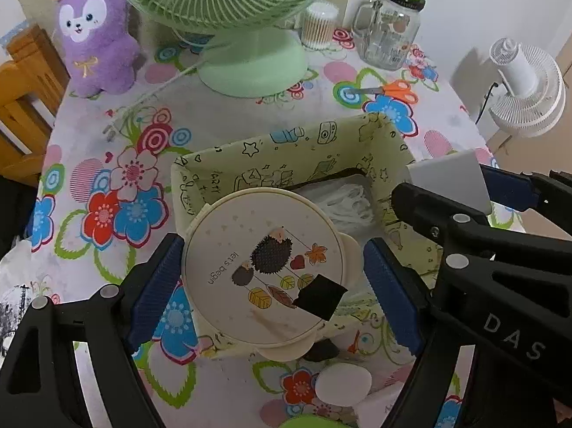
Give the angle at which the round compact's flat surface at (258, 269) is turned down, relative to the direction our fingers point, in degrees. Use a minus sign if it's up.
-37
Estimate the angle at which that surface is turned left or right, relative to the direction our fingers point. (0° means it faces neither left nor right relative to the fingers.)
2 degrees right
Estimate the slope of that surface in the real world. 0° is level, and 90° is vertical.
8 degrees
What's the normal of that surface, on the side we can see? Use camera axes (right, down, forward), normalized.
(0.09, -0.20, -0.98)
